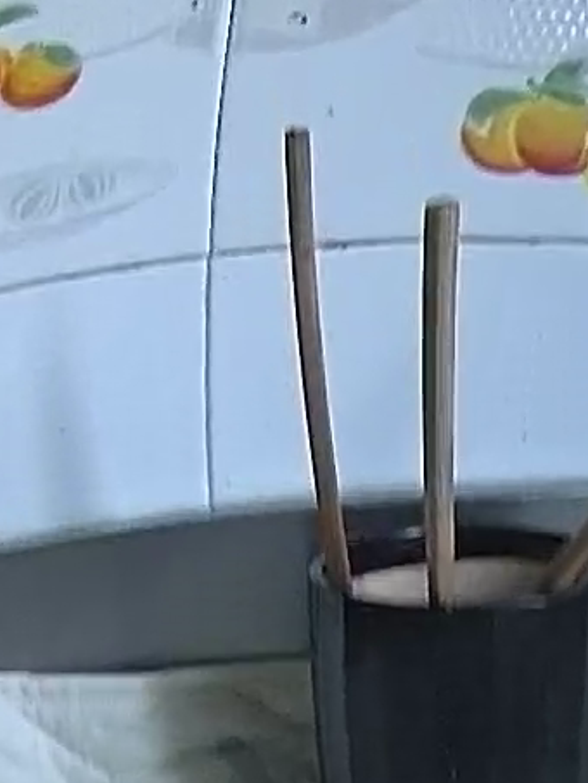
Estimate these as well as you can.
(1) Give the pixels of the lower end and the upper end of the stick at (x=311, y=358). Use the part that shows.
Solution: (x=341, y=591) and (x=296, y=126)
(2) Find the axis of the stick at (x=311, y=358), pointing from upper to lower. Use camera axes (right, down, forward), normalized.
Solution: (0.16, 0.98, 0.11)
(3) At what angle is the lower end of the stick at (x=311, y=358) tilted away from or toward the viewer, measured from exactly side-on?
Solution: away from the viewer by 5 deg
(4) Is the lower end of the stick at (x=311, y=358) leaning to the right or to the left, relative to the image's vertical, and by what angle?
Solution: to the right by 6 deg
